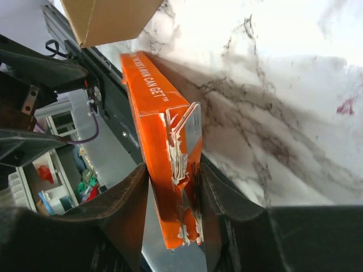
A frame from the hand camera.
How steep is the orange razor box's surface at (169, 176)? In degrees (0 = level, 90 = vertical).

50°

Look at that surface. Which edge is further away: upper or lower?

Lower

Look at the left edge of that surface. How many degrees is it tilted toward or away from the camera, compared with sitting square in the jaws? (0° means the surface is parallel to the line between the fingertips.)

4° away

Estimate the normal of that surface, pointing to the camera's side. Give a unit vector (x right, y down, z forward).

x=-0.06, y=0.44, z=-0.90

